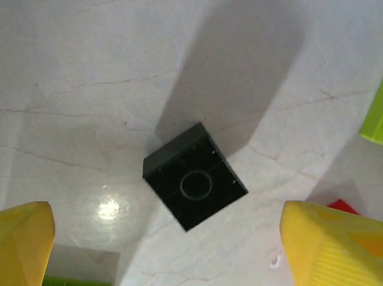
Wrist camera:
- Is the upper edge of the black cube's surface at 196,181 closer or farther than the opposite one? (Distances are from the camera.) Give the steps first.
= Normal (right, down, forward): x=0.15, y=0.29, z=-0.95
Result: closer
